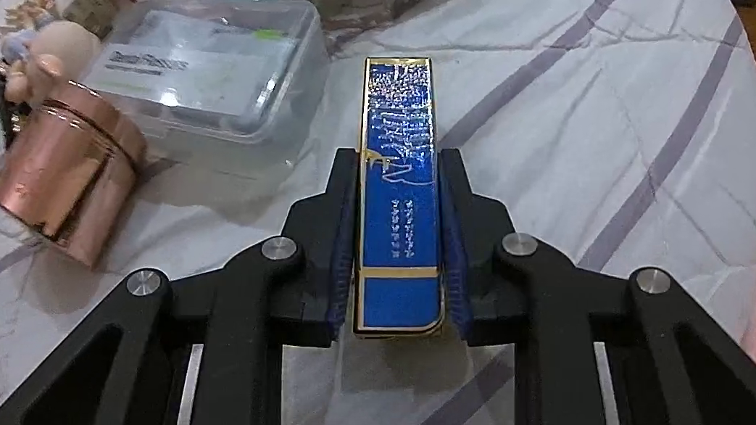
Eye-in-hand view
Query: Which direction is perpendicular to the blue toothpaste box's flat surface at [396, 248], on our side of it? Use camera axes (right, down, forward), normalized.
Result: (-0.02, -0.39, -0.92)
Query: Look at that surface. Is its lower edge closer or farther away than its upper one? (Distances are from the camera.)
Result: closer
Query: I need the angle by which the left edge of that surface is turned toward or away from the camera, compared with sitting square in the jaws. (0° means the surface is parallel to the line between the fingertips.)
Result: 0°
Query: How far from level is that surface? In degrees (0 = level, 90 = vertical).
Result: 6°
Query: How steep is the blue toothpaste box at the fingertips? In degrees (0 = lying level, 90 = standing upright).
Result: 0°
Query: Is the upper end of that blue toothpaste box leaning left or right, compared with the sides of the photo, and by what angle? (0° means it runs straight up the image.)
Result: 0°
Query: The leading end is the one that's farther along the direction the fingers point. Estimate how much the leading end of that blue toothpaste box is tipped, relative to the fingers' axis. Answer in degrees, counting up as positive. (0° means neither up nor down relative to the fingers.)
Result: 30
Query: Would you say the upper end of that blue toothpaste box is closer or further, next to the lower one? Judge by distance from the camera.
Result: further
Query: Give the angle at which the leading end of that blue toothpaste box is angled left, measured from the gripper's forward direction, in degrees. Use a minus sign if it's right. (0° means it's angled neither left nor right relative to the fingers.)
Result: 0
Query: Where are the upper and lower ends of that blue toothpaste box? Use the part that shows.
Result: [397, 57] and [397, 336]
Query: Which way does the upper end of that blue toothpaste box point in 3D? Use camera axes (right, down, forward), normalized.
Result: (0.02, -0.91, 0.42)
